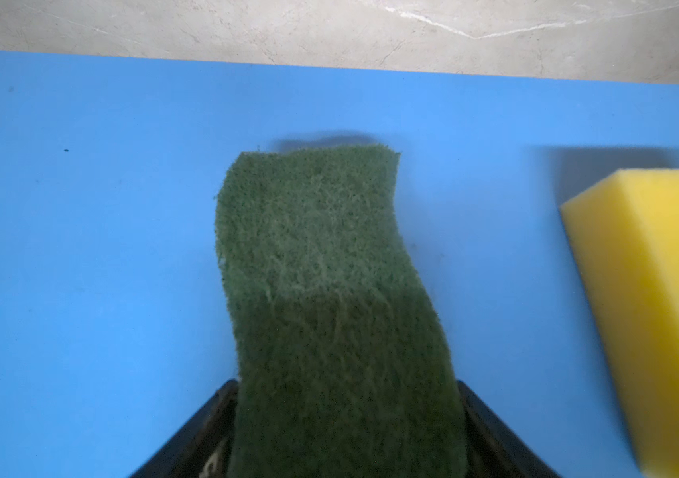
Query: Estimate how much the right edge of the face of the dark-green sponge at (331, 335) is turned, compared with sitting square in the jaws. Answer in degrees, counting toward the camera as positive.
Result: 0
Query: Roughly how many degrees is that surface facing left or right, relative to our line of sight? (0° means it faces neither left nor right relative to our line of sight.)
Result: 2 degrees left
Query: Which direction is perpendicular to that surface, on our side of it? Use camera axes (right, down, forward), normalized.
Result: x=-0.01, y=-0.35, z=-0.94
